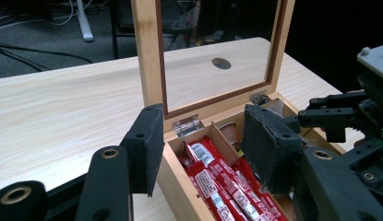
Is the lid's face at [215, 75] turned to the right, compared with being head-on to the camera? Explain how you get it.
Normal (right, down, forward): x=0.57, y=0.38, z=-0.72
Result: Yes.

